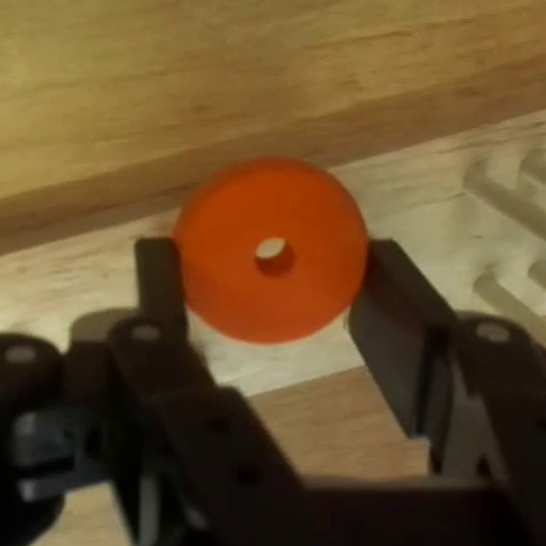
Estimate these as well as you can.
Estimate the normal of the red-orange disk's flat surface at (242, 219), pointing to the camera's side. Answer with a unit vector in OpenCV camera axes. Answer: (0.17, 0.21, -0.96)
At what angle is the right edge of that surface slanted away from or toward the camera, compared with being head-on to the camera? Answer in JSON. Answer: {"direction": "away", "degrees": 8}
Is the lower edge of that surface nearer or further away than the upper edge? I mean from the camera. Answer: Further away.
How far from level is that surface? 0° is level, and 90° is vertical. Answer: 14 degrees.
